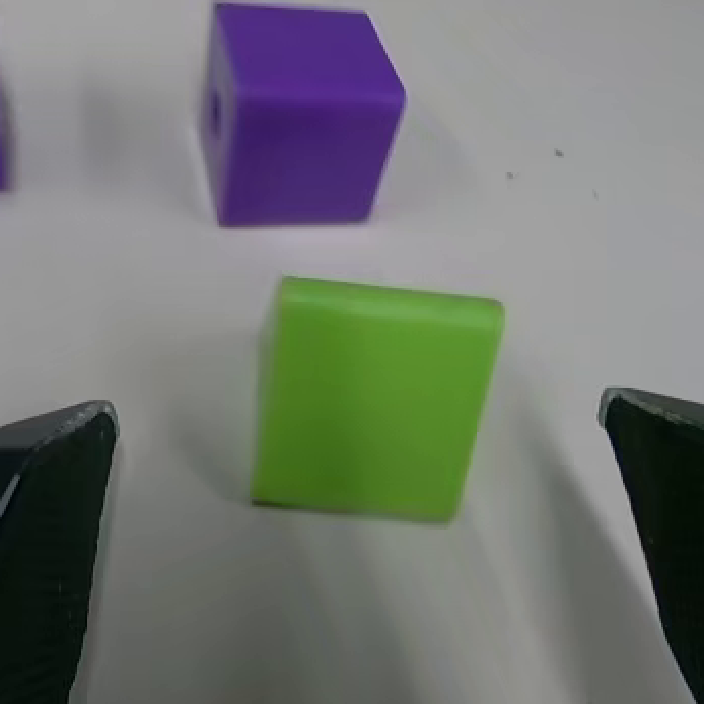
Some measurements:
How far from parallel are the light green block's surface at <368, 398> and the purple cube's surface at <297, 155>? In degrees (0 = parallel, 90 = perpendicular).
22 degrees
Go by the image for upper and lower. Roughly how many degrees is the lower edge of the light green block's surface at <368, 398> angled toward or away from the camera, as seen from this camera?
31 degrees away from the camera
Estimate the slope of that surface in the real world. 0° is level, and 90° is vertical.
69 degrees
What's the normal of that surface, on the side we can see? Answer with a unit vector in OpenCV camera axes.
x=0.10, y=0.46, z=-0.88
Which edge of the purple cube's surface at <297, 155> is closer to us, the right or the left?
the left edge
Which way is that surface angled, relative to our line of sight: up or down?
down
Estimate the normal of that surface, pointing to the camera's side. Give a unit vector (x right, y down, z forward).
x=0.26, y=0.72, z=-0.65
